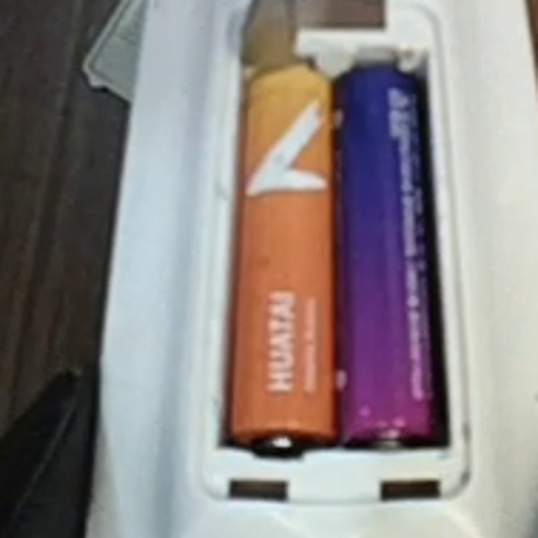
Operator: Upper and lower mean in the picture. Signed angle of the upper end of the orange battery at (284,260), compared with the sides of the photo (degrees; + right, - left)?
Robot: 0
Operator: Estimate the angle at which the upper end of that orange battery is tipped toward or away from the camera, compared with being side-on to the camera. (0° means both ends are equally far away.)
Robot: 21 degrees away from the camera
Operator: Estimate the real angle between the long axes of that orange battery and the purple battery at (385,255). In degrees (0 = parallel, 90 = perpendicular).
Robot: 1 degree
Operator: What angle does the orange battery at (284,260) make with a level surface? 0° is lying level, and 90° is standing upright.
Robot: 20 degrees
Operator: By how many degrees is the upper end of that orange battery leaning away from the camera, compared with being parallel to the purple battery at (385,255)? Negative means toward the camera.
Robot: 0
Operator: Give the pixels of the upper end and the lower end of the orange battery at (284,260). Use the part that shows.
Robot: (285,66) and (284,454)
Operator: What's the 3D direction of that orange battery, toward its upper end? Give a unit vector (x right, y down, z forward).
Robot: (0.01, -0.94, 0.33)
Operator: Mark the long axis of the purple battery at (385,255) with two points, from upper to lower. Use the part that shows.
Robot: (379,66) and (389,445)
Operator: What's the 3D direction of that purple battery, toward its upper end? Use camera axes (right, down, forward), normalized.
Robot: (0.03, -0.94, 0.33)
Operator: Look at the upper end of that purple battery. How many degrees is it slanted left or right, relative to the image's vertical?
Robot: 1 degree left
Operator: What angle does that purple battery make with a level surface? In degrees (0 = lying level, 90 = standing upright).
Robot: 21 degrees
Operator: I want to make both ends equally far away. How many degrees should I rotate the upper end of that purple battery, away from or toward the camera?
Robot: Turn it 21 degrees toward the camera
